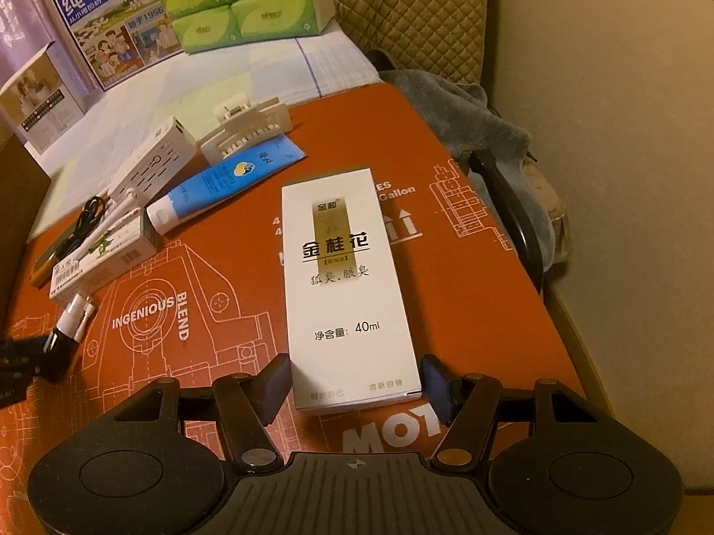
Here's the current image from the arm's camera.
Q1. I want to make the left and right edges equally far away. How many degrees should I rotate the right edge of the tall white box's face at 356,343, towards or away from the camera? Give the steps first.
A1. Normal (right, down, forward): [-0.12, -0.52, -0.85]
Result: turn it away from the camera by 7 deg

